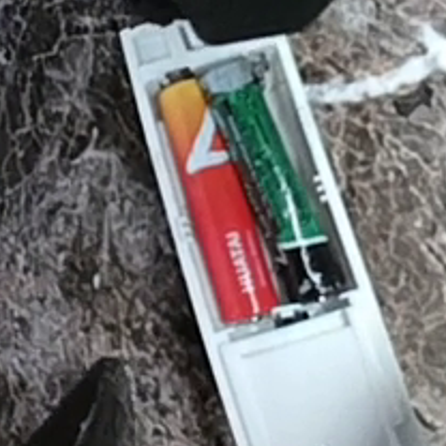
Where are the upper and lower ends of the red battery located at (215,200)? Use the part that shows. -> (176,81) and (257,318)
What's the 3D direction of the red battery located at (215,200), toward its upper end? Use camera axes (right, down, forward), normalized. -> (-0.32, -0.94, 0.15)
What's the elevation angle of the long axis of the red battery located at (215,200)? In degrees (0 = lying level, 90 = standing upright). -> 0 deg
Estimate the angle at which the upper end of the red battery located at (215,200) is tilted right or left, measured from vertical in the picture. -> Left by 19 deg
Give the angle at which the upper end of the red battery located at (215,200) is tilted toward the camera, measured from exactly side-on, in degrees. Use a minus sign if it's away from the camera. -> -11
